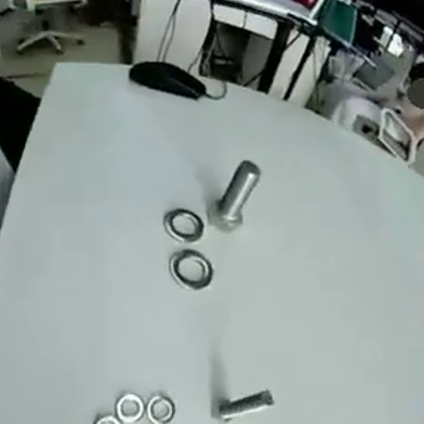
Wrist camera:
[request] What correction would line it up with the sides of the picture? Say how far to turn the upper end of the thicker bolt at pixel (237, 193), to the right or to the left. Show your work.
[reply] Ends: upper (252, 162); lower (221, 225)
Result: turn it to the left by 26°
